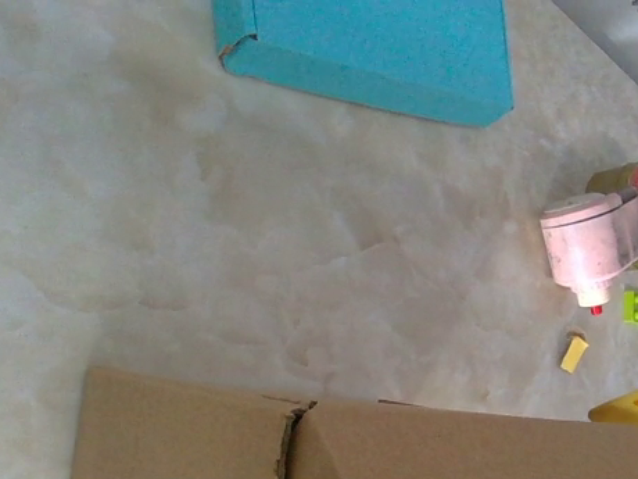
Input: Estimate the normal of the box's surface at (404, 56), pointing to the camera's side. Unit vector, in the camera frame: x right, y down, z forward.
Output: x=0.56, y=-0.15, z=-0.81
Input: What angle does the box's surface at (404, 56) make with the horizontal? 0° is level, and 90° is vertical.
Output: 1 degree.
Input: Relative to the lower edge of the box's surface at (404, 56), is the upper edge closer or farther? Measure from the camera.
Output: Farther.
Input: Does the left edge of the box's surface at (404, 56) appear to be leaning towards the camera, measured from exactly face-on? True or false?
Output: True.
